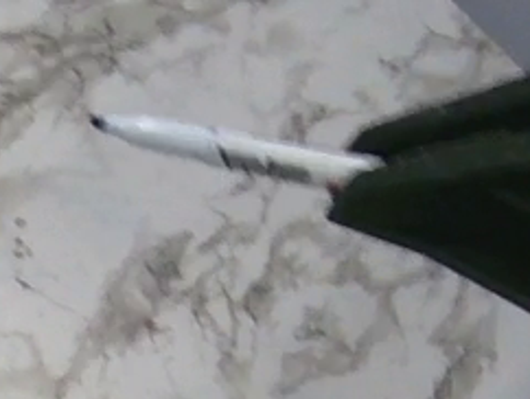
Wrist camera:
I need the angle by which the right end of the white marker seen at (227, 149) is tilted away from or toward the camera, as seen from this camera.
6 degrees away
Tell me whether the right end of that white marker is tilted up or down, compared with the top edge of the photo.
down
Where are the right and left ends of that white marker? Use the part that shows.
(374, 179) and (91, 121)
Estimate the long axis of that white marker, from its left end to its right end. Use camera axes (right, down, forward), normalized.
x=0.95, y=0.27, z=0.16
